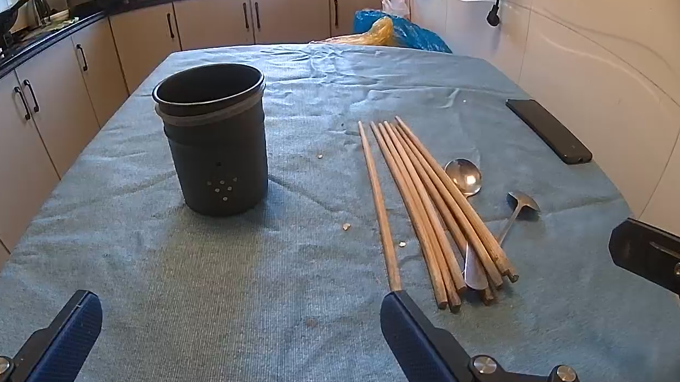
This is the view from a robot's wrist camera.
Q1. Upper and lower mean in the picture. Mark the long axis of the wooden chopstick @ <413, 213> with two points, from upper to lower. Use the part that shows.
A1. <372, 122> and <446, 307>

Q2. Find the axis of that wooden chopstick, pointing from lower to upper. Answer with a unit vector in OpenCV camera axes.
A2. [-0.14, -0.63, 0.77]

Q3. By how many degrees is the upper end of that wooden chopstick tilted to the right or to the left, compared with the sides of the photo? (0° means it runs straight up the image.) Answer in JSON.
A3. {"direction": "left", "degrees": 22}

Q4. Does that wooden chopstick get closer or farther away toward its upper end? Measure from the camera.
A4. farther away

